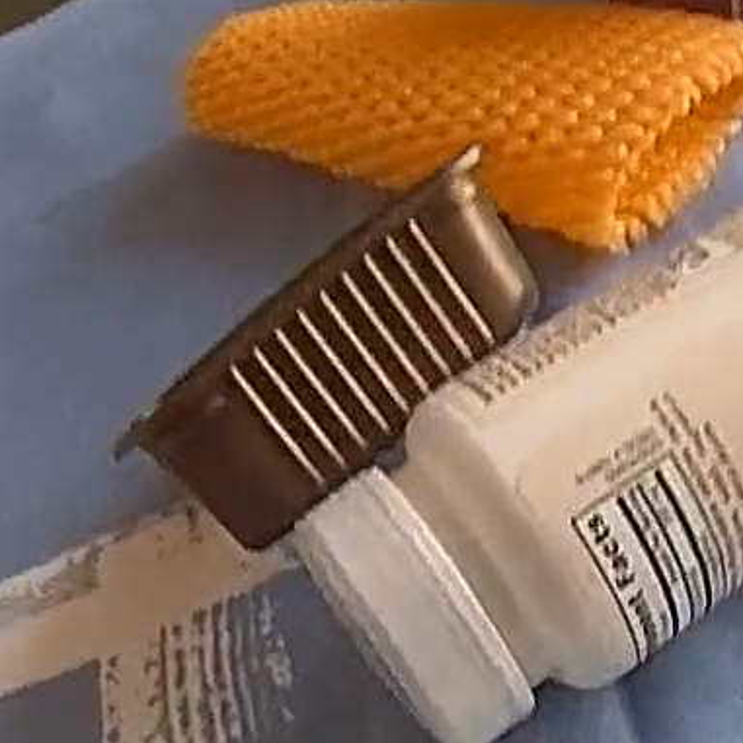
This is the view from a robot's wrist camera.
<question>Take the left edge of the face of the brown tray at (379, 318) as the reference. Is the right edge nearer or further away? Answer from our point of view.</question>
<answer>Further away.</answer>
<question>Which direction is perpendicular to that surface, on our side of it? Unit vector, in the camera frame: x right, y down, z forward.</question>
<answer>(0.25, 0.04, -0.97)</answer>
